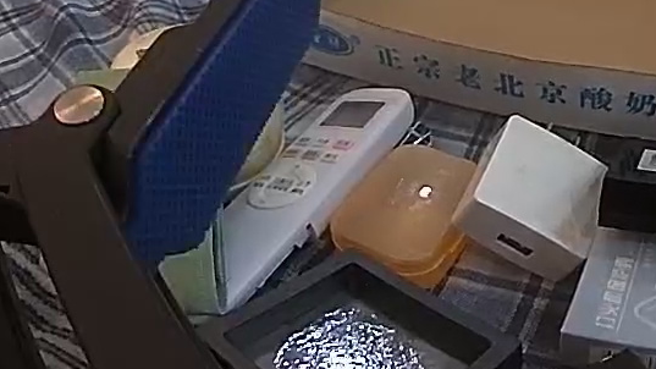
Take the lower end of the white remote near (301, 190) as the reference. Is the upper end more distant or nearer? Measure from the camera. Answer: More distant.
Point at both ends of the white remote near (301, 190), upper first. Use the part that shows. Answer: (394, 82) and (210, 295)
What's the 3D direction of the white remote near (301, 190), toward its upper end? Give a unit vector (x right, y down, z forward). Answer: x=0.53, y=-0.66, z=0.53
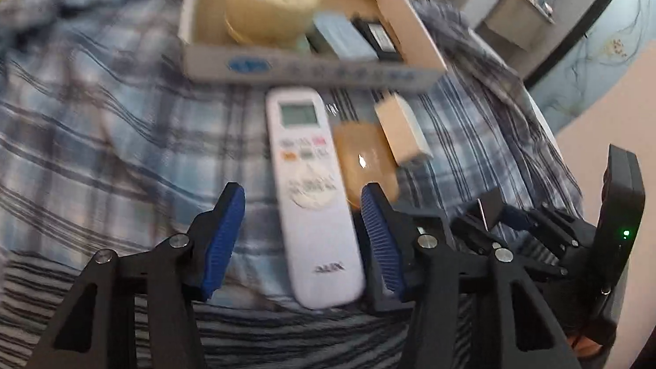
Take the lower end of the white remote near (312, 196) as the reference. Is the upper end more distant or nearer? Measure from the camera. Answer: More distant.
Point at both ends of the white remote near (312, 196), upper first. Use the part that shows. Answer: (294, 85) and (331, 306)
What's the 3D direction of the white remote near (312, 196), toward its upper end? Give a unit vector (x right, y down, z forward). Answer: x=-0.18, y=-0.94, z=0.29
